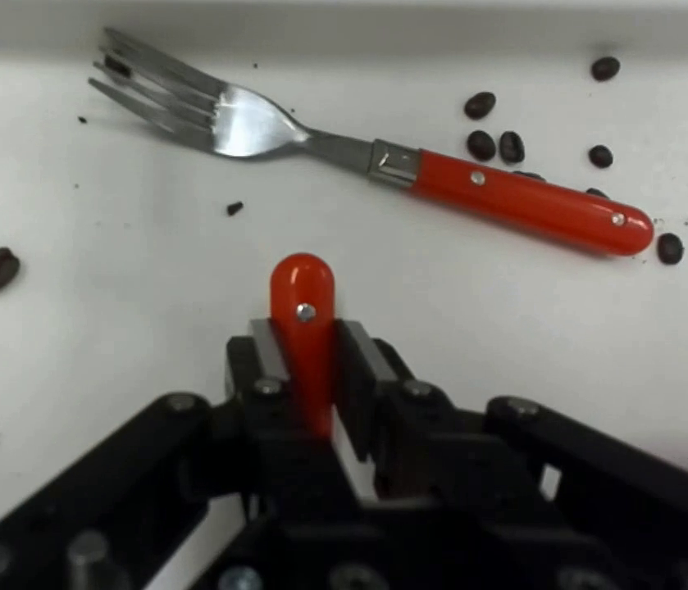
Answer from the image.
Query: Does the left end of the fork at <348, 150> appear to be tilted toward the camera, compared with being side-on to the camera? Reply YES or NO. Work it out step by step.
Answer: Ends: left <90, 72>; right <650, 241>
Axis, right to left (right, down, forward): [-0.91, -0.27, -0.31]
Result: YES
